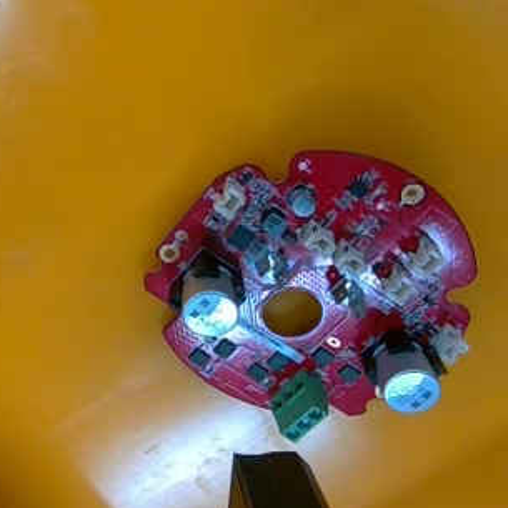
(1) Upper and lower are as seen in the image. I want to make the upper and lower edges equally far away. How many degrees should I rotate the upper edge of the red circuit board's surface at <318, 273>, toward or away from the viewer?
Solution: turn it 33° away from the viewer
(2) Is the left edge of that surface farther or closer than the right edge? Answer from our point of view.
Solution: closer
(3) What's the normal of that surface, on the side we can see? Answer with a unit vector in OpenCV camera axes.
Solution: [0.11, 0.51, -0.85]
